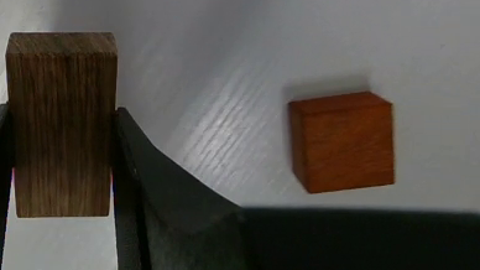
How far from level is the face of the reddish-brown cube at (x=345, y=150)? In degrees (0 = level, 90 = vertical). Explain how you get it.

Normal (right, down, forward): [0.20, 0.33, -0.92]
Up: [0.21, 0.37, -0.91]
Result: 3°

